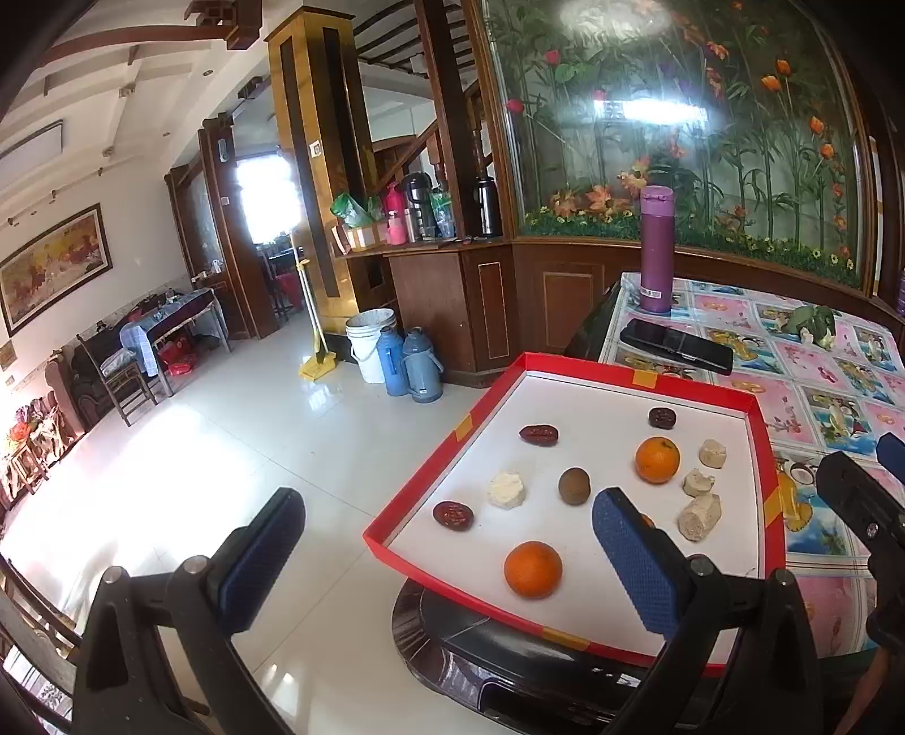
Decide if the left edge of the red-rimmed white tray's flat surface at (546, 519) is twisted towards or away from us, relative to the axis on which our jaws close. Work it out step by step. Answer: Normal (right, down, forward): [-0.14, -0.87, -0.47]
Line between the fingertips: [1.00, 0.01, 0.03]
Result: away from us
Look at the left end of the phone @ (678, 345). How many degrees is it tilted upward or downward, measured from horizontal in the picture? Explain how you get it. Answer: Ends: left (621, 329); right (733, 364)
Result: 18 degrees upward
